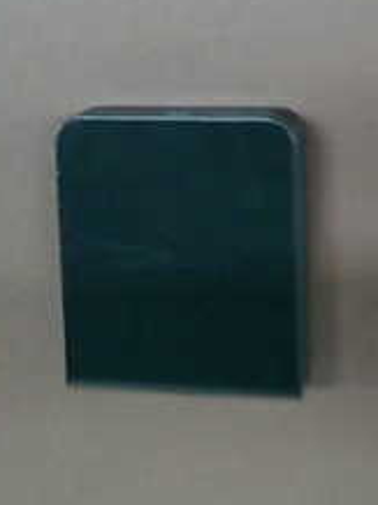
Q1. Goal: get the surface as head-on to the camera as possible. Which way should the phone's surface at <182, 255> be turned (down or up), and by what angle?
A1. Turn it 19° up.

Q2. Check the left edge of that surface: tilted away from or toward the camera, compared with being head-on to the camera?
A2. Away from the camera.

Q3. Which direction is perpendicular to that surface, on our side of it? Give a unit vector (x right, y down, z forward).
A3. [-0.24, 0.31, -0.92]

